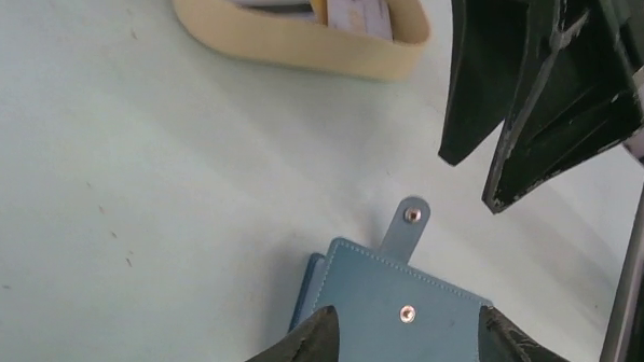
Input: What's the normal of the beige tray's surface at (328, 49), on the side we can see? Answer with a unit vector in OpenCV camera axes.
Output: (0.20, 0.85, -0.49)
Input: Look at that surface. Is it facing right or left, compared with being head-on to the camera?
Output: Right
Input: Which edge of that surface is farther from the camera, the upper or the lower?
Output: Lower
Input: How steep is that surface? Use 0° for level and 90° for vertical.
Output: 88°
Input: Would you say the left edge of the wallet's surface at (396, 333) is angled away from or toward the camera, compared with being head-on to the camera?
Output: Toward
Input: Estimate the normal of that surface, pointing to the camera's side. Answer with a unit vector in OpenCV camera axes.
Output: (0.22, -0.25, -0.94)
